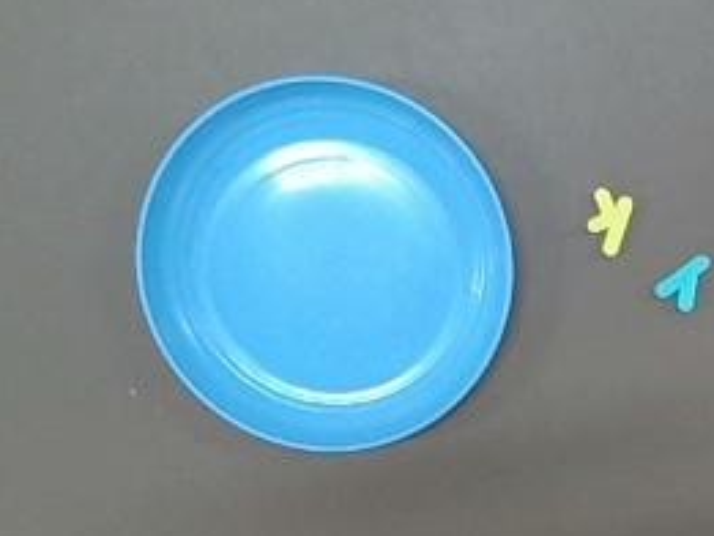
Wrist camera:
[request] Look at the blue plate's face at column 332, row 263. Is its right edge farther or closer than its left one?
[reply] closer
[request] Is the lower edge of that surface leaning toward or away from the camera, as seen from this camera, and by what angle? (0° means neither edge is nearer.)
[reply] away by 4°
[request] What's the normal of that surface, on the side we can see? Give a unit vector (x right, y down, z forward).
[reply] x=-0.12, y=0.08, z=-0.99
